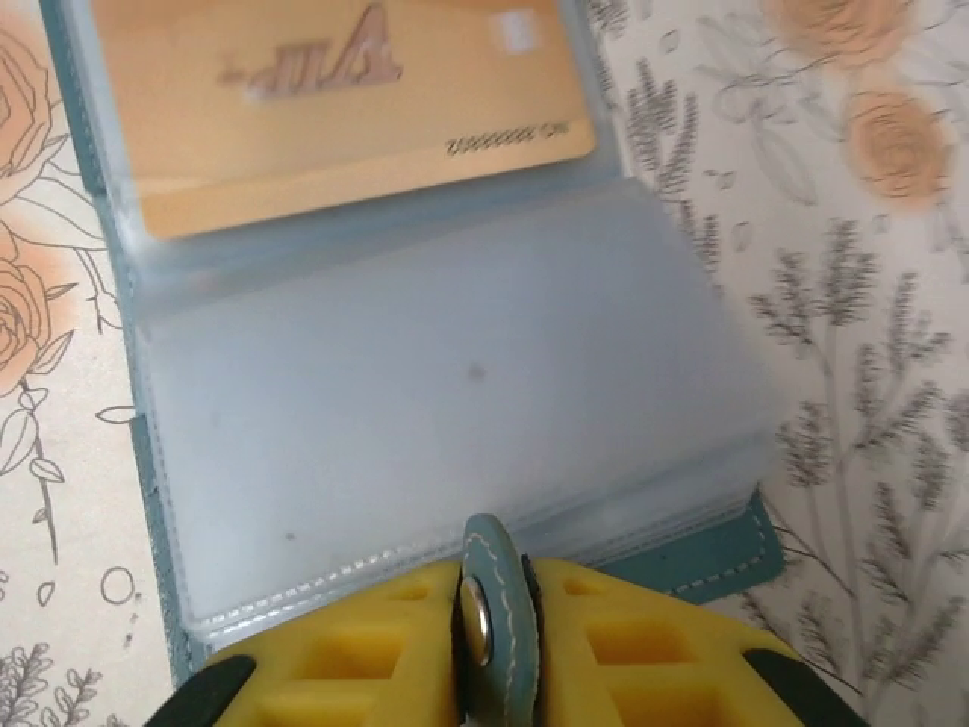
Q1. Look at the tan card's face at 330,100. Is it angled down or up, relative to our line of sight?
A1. up

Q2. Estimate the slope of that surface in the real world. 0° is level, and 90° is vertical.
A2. 2 degrees

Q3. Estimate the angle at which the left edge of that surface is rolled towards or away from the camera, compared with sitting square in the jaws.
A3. towards the camera by 10 degrees

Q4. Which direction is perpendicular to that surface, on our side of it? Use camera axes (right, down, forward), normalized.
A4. x=0.17, y=-0.11, z=-0.98

